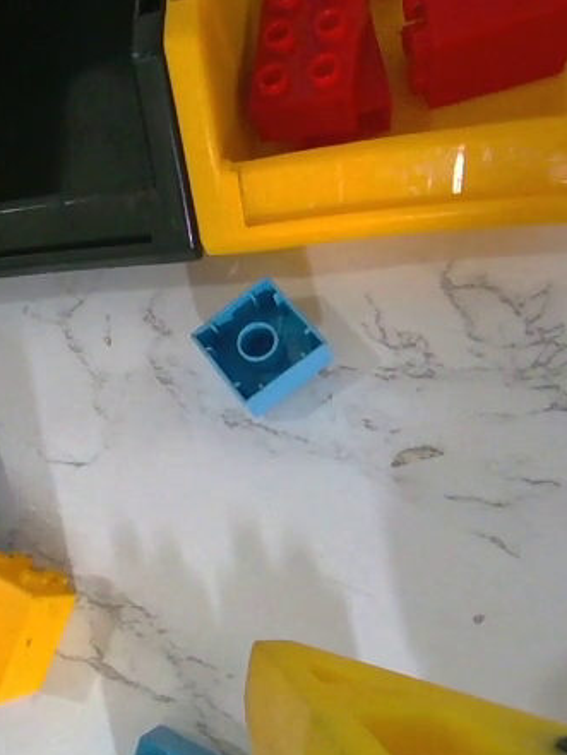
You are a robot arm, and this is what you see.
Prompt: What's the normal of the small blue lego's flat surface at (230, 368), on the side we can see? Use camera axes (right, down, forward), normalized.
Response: x=-0.20, y=-0.38, z=-0.90

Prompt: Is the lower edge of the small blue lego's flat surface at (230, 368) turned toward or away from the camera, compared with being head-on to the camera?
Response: toward

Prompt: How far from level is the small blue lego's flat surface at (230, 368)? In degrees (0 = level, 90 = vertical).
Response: 8°

